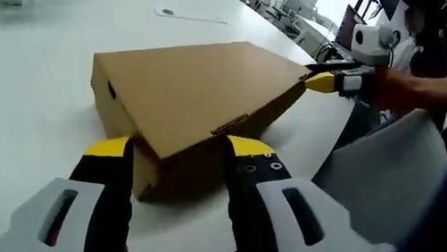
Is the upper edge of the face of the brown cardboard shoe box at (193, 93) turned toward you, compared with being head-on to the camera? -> No
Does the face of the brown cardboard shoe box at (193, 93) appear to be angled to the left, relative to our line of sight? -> No
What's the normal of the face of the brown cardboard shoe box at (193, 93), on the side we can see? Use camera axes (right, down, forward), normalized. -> x=0.29, y=-0.70, z=-0.65
